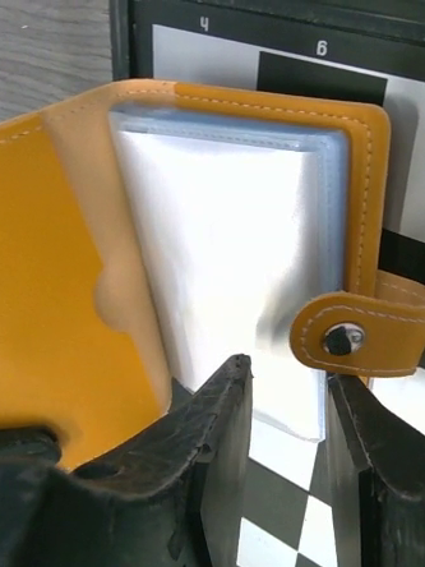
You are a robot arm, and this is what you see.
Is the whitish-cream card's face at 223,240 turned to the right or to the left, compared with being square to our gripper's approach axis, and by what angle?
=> 24° left
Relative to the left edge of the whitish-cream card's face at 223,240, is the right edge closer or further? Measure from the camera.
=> closer
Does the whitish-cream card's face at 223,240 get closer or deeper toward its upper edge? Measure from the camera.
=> closer
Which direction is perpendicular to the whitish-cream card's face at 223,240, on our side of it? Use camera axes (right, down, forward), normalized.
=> (-0.51, 0.47, -0.72)
